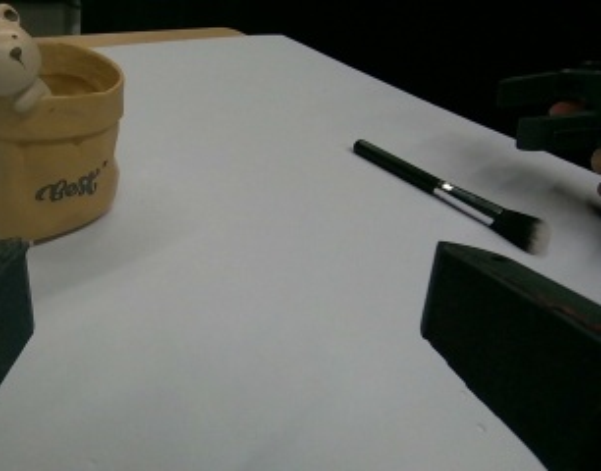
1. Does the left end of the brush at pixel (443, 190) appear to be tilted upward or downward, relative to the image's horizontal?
Up.
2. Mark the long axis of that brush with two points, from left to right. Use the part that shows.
(354, 143) and (551, 245)
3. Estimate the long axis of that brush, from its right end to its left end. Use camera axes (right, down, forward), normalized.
(-0.78, -0.55, 0.30)
